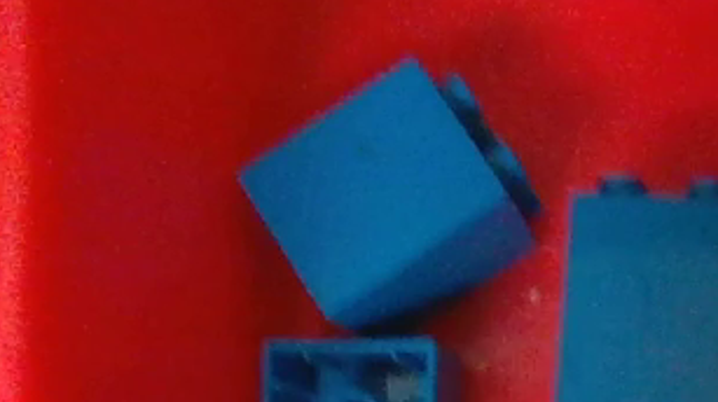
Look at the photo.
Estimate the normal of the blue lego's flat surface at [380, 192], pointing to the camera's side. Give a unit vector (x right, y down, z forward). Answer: (-0.35, -0.33, -0.88)
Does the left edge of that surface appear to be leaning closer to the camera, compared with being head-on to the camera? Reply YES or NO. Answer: NO
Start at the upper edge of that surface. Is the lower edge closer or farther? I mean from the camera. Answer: Closer.
